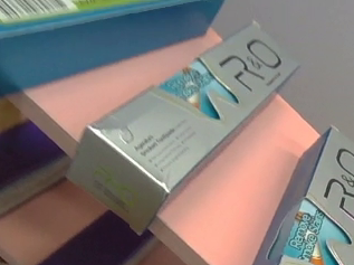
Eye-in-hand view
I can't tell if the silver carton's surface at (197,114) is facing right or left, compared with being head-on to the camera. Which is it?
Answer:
right
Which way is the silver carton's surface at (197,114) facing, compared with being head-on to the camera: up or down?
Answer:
up
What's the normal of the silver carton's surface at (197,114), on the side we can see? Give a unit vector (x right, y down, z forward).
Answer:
x=0.38, y=-0.65, z=-0.65
